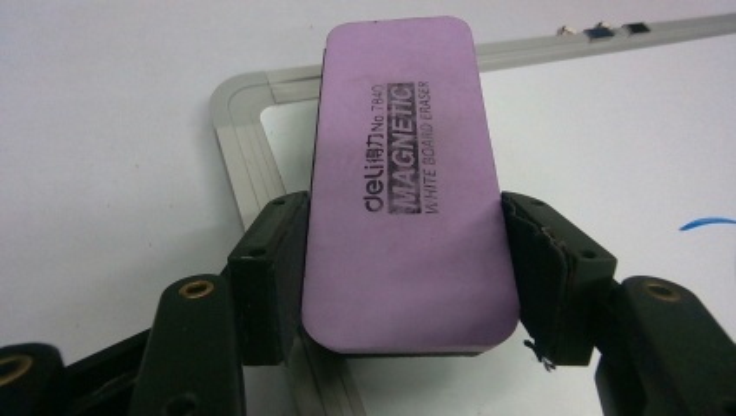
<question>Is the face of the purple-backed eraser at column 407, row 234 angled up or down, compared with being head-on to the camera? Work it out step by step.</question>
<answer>Normal (right, down, forward): (0.02, -0.39, -0.92)
Result: up</answer>
